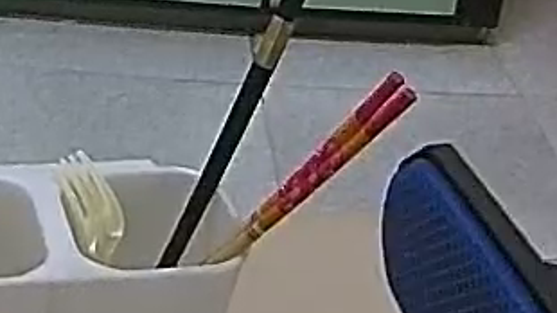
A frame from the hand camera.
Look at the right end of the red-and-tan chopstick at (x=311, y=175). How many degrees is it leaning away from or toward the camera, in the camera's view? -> 32 degrees toward the camera
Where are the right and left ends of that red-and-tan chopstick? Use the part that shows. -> (x=405, y=83) and (x=214, y=265)
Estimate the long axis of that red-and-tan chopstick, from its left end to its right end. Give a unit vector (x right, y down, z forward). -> [0.60, -0.59, -0.53]
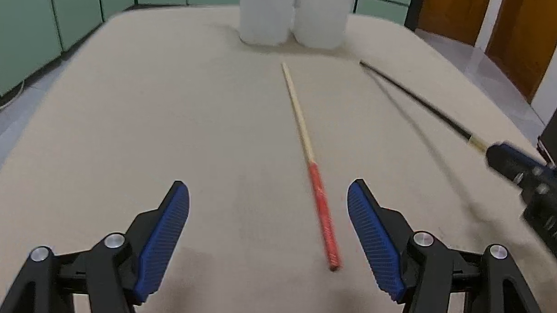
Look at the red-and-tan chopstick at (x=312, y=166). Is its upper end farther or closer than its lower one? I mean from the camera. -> farther
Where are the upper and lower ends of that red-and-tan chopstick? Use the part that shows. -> (x=284, y=61) and (x=336, y=270)
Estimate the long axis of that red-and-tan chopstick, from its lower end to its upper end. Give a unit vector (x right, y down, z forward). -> [-0.11, -0.72, 0.68]
